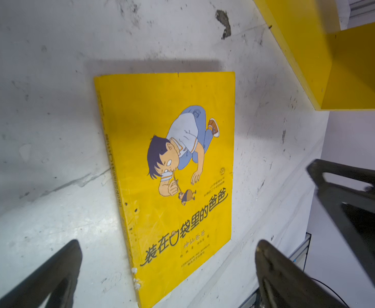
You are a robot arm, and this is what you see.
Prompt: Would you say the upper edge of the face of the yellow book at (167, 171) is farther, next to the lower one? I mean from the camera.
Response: No.

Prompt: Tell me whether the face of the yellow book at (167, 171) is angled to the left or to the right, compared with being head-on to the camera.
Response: Right.

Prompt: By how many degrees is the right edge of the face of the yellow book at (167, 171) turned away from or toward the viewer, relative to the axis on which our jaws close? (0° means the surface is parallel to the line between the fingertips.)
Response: Away by 33 deg.

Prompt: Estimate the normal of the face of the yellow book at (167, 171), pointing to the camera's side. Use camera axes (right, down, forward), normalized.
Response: x=0.64, y=0.17, z=-0.75

